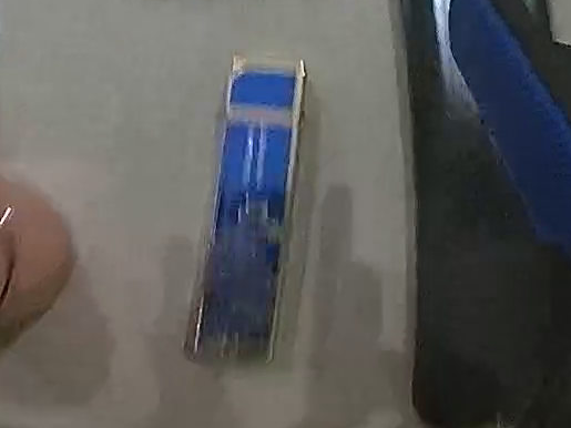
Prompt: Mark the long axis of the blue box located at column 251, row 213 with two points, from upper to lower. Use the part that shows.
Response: column 271, row 60 and column 228, row 362

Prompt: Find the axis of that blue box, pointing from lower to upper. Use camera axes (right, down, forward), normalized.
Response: [0.11, -0.99, 0.00]

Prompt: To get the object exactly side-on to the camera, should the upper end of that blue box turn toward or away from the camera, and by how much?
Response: 0°

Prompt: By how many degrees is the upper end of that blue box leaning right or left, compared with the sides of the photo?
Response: right by 8°

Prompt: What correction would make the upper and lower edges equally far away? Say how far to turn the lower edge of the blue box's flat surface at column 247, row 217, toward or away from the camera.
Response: 0°

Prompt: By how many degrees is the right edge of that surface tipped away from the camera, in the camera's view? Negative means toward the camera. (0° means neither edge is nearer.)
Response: -3

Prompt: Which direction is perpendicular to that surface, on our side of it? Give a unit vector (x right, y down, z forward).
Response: [0.00, 0.00, -1.00]

